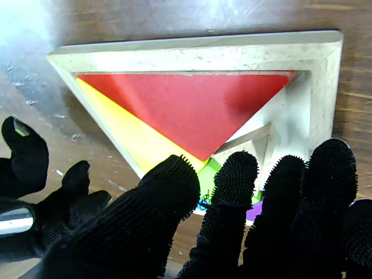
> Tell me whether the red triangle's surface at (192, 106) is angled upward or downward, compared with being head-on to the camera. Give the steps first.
Normal (right, down, forward): [-0.44, 0.67, -0.59]
Result: Down
